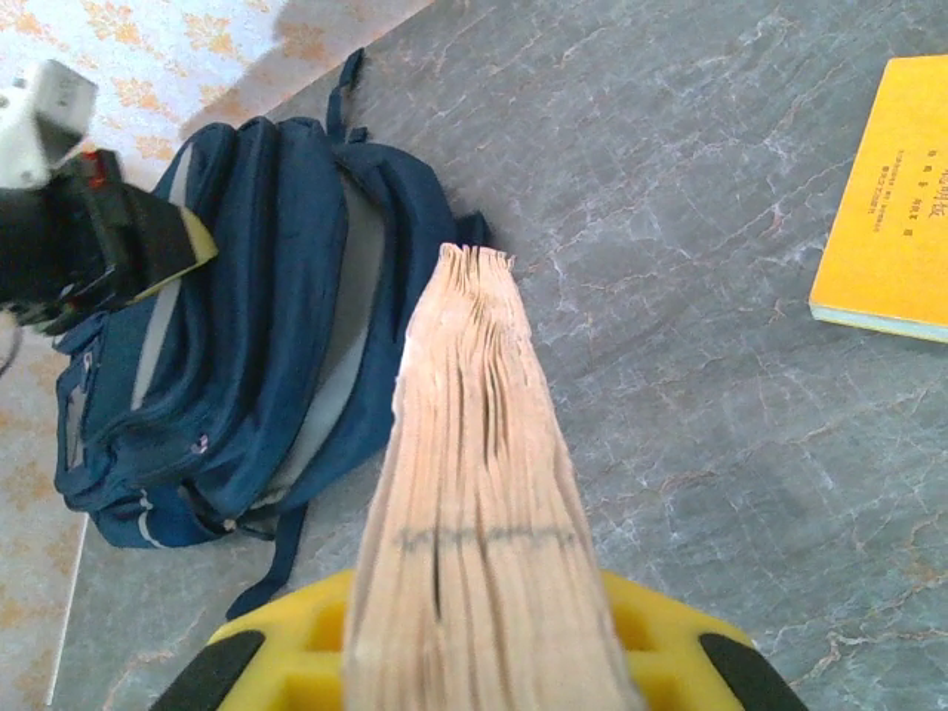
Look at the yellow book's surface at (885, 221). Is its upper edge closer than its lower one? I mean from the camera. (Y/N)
N

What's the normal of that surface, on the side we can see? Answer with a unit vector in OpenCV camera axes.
x=-0.50, y=-0.33, z=-0.80

